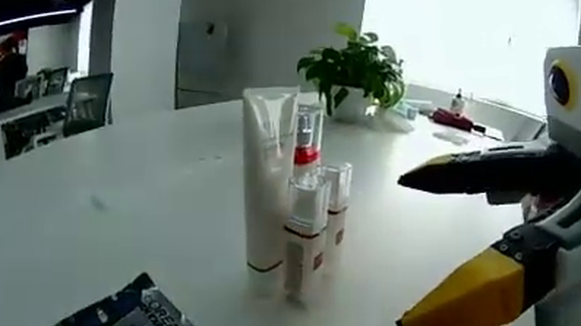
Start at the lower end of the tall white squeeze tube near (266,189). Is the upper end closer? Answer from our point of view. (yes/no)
Yes

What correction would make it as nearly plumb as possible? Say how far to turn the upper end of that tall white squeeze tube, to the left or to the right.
0°

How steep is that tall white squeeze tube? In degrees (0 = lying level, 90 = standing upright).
87°

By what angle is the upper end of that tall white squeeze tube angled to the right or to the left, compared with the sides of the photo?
Right by 2°

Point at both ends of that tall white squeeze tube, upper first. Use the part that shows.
(273,85) and (265,293)

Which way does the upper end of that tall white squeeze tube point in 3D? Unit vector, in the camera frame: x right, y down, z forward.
(0.07, -0.96, -0.28)

